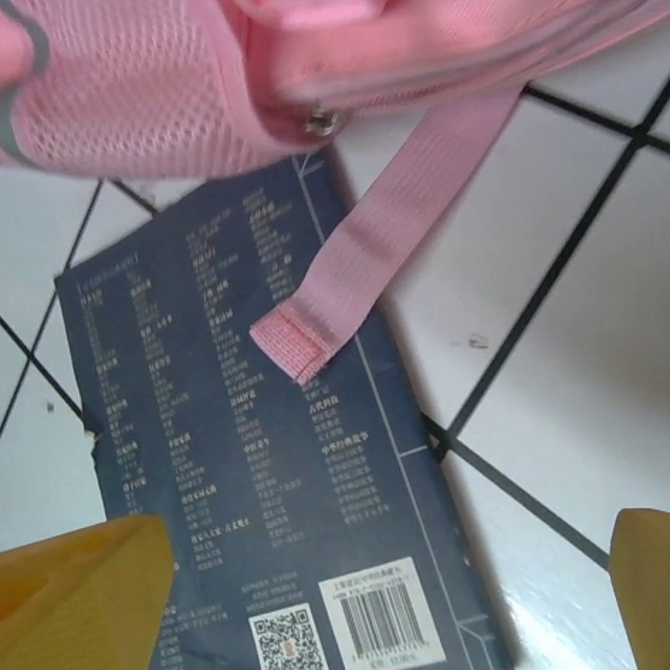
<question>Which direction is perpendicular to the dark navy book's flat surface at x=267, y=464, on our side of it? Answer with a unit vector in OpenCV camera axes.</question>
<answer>[-0.46, -0.08, -0.88]</answer>
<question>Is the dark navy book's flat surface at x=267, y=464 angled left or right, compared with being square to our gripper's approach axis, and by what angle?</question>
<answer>left by 26°</answer>
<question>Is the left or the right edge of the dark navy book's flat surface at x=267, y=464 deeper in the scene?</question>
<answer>left</answer>
